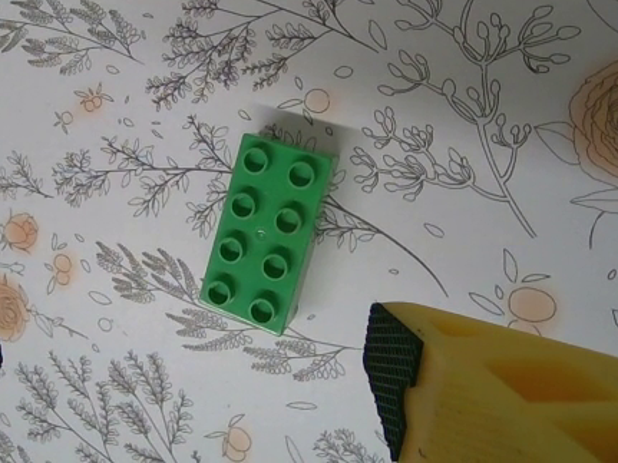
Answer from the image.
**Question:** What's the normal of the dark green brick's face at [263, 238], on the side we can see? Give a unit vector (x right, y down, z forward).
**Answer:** (-0.18, 0.16, -0.97)

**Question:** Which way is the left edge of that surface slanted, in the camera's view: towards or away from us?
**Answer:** away from us

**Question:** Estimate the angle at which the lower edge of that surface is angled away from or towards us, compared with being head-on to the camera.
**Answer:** away from us by 10 degrees

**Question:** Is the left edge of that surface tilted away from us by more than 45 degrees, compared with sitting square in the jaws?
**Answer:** no

